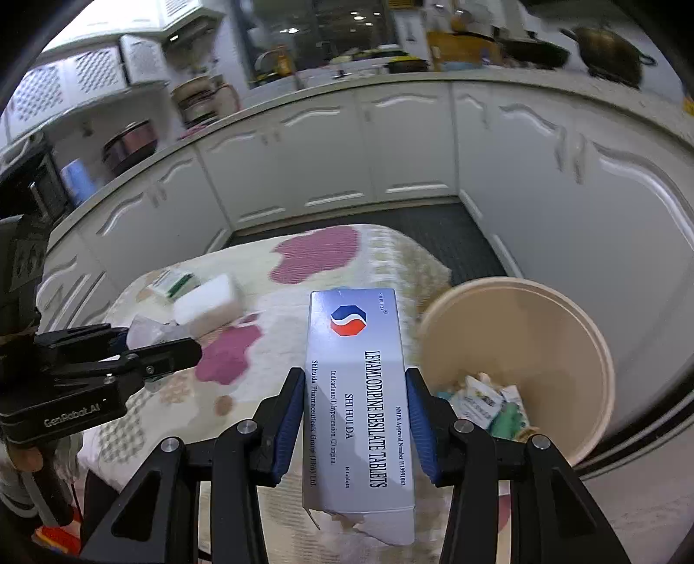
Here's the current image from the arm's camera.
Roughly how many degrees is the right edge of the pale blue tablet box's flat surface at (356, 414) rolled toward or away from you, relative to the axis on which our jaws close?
toward by 6 deg
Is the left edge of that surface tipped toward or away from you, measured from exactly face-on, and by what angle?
away by 4 deg
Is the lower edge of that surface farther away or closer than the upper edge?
closer
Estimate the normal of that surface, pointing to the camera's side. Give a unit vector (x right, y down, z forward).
[-0.10, -0.65, -0.75]
